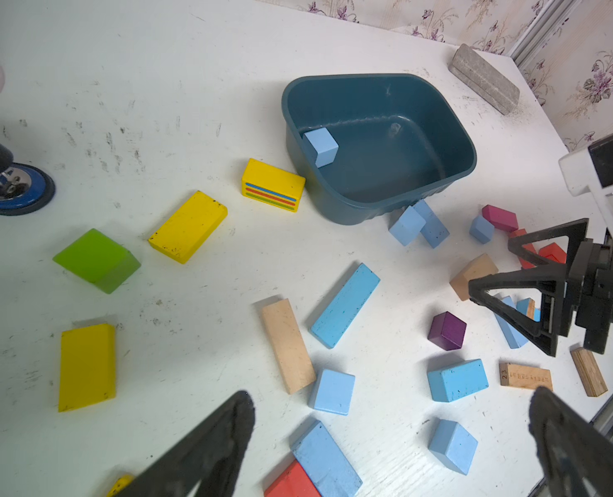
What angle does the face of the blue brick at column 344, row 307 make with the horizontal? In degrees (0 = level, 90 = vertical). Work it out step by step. Normal (right, down, forward): x=0.14, y=-0.38, z=-0.91
Up: x=0.16, y=-0.38, z=-0.91
Result: 1°
